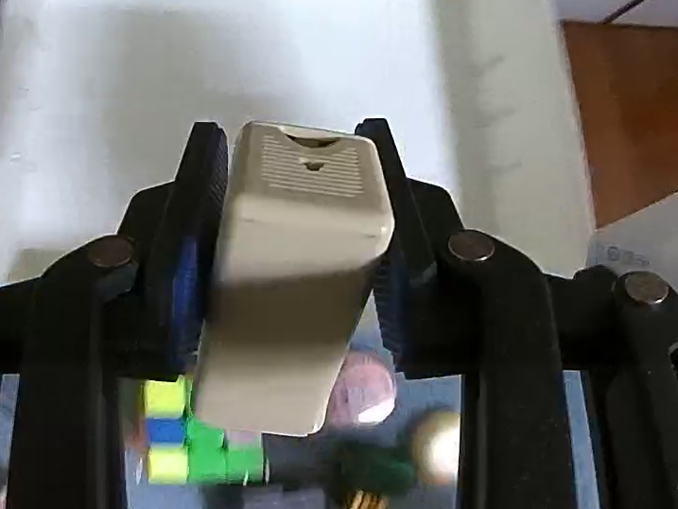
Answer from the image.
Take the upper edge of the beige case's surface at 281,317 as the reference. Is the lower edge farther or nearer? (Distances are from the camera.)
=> farther
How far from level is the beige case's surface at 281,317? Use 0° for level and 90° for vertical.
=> 44°
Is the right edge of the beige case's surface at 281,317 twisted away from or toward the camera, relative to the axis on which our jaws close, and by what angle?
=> 1° toward the camera
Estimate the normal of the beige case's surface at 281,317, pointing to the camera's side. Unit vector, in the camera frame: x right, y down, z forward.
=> x=0.07, y=0.63, z=-0.77
